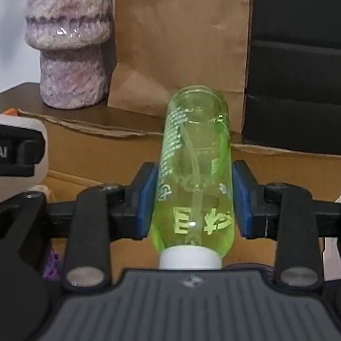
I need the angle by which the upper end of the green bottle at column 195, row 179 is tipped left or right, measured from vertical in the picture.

right by 5 deg

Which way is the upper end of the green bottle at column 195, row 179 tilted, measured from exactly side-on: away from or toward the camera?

away from the camera

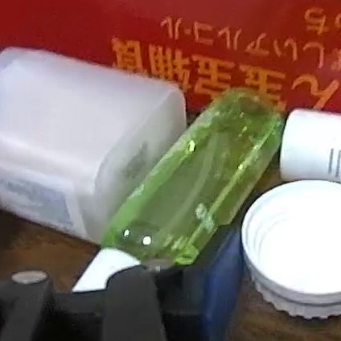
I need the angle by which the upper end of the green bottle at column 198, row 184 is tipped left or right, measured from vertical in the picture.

right by 39 deg

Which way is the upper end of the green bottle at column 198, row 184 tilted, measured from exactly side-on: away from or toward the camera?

away from the camera

